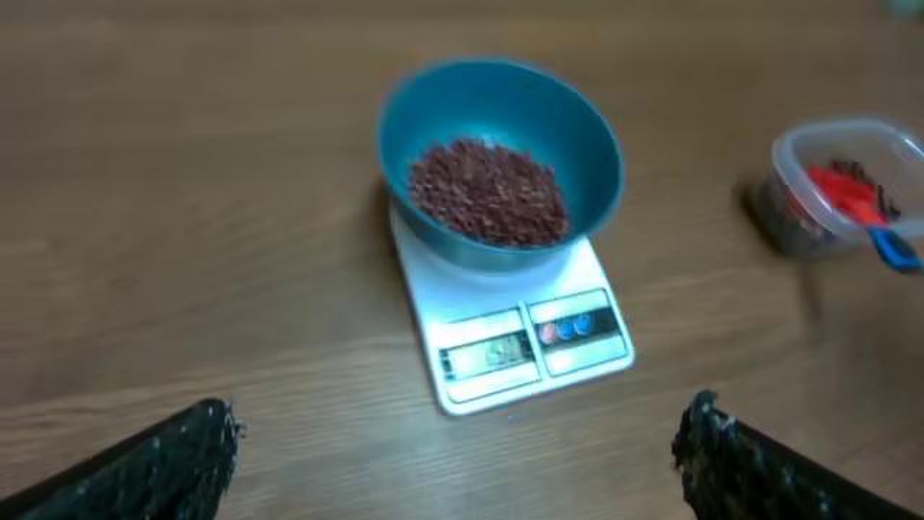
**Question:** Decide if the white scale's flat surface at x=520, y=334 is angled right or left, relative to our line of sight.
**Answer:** right

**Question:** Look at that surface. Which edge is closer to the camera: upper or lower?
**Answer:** the lower edge

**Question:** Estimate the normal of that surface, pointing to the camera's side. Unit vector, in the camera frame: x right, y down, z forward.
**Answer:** [0.18, -0.39, -0.90]

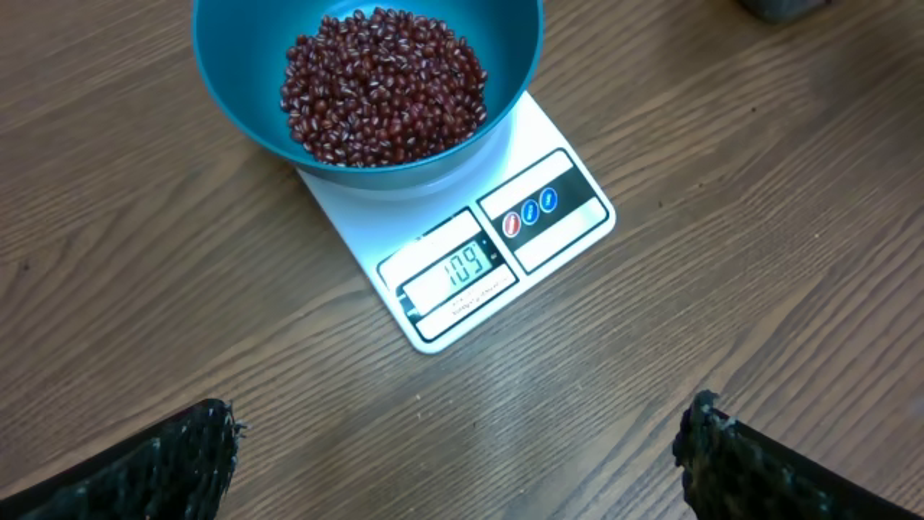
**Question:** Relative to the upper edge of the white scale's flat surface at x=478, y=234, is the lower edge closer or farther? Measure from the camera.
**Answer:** closer

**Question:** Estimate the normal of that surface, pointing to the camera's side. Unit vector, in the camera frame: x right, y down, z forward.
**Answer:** [0.09, -0.16, -0.98]

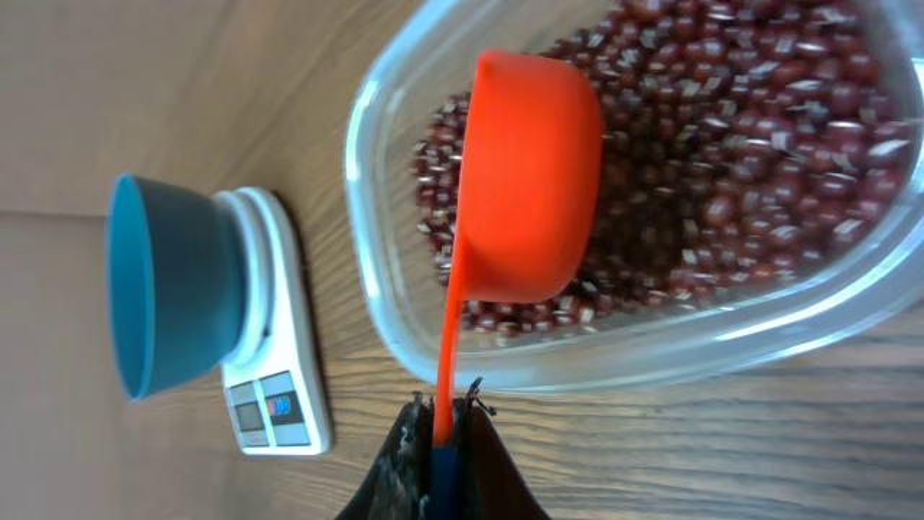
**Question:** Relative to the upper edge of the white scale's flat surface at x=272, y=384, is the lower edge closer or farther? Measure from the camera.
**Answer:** farther

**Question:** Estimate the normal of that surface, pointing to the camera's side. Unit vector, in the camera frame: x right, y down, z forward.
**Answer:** [-0.67, 0.12, -0.73]

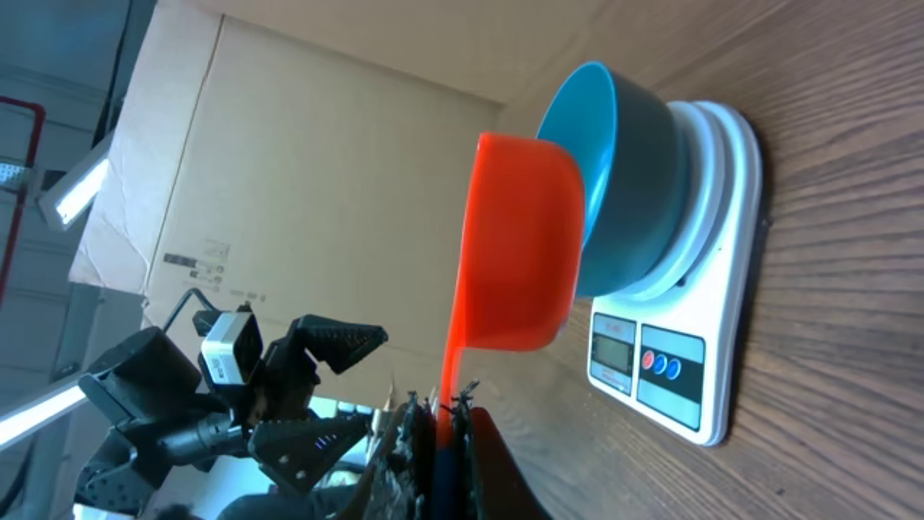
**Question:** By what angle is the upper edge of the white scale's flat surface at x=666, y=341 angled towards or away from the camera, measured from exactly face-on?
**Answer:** away from the camera by 4 degrees

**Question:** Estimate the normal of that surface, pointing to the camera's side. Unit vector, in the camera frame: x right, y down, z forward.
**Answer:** [-0.97, -0.11, -0.20]

